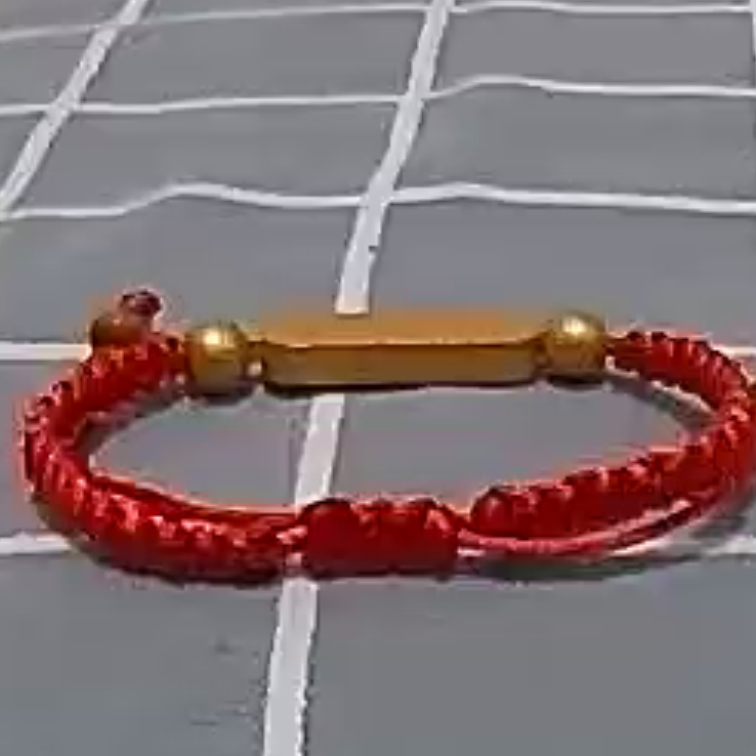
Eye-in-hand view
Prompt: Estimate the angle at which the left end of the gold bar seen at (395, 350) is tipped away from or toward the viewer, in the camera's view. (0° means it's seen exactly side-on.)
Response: Away by 2°

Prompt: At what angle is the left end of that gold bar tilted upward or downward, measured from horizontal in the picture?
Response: Down by 2°

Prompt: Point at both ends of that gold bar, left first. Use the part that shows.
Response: (245, 357) and (545, 346)

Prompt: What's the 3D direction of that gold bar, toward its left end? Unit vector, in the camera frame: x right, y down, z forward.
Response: (-1.00, 0.03, 0.04)

